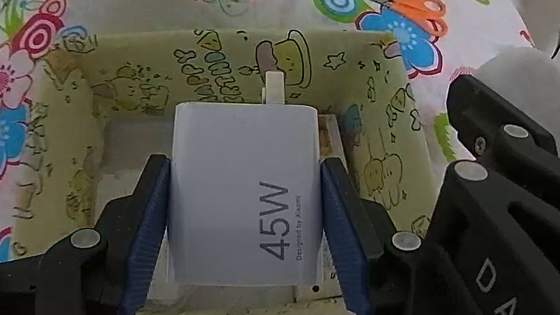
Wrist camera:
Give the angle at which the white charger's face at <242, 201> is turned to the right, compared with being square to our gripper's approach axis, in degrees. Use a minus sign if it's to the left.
-1
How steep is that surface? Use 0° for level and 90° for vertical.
7°.
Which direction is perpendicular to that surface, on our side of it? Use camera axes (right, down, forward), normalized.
x=0.09, y=-0.23, z=-0.97
